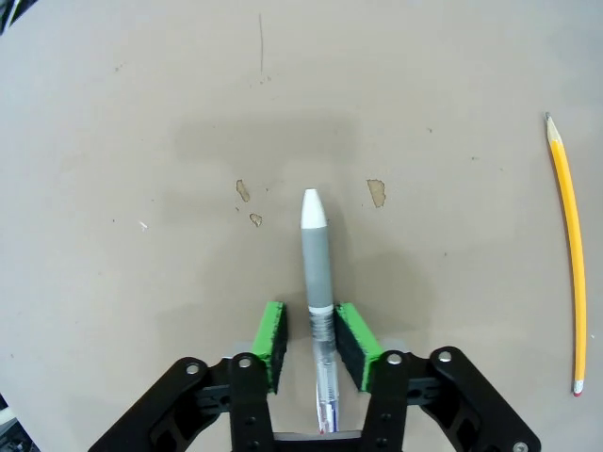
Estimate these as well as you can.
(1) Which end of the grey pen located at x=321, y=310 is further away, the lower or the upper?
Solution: the lower end
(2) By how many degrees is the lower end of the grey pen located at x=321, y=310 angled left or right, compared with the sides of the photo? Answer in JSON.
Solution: {"direction": "right", "degrees": 5}
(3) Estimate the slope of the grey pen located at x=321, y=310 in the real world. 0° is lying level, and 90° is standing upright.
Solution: 0 degrees
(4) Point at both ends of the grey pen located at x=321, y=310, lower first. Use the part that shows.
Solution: x=331, y=432 and x=310, y=189
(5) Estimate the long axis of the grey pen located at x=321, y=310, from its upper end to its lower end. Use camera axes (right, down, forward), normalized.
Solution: x=0.10, y=0.98, z=0.18
